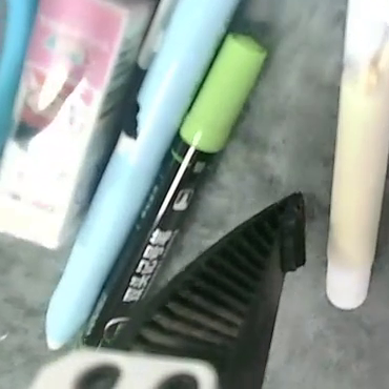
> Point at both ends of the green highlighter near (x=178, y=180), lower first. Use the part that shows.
(x=96, y=348) and (x=249, y=37)
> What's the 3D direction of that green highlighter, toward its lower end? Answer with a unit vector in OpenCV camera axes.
(-0.36, 0.75, 0.55)
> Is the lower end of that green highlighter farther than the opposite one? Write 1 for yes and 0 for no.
1
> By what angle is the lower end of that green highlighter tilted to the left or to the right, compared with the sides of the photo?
Left by 26°.
